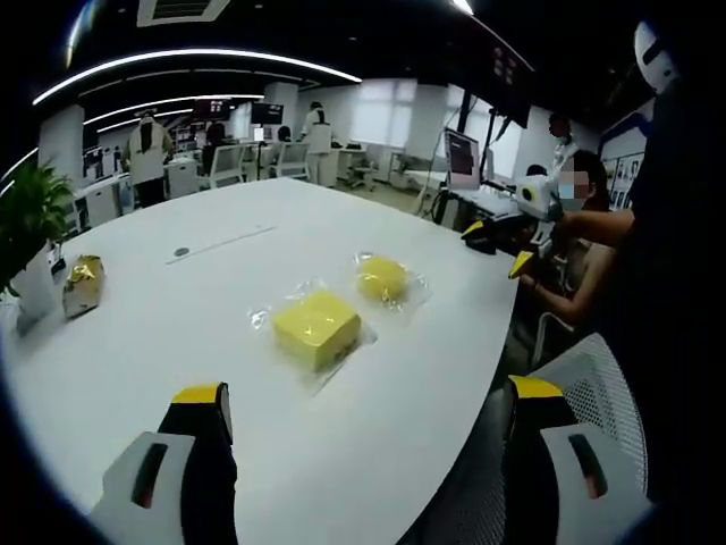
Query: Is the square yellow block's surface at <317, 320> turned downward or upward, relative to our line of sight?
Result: Up
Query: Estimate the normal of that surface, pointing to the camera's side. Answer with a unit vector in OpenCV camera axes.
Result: (0.10, -0.85, -0.52)
